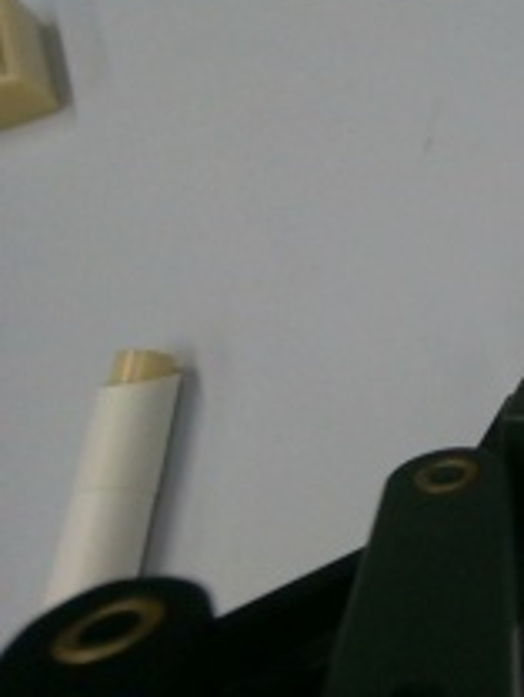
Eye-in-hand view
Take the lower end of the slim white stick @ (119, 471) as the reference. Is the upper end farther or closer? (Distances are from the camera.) farther
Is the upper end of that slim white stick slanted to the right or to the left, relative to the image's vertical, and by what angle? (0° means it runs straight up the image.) right by 14°
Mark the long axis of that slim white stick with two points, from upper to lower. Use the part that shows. (149, 353) and (86, 600)
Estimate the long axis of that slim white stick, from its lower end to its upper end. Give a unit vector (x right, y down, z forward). x=0.14, y=-0.95, z=0.29
